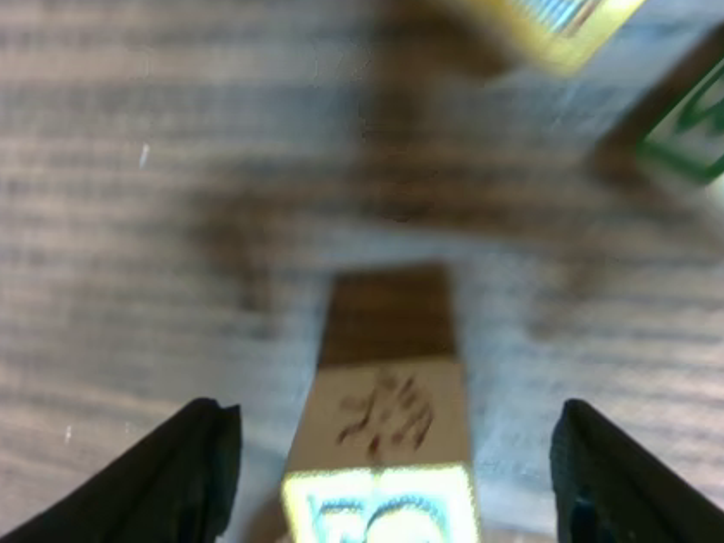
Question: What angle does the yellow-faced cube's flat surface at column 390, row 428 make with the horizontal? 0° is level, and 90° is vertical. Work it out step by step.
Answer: Normal (right, down, forward): [-0.14, -0.93, -0.33]
Up: [-0.11, 0.38, -0.92]
Result: 88°

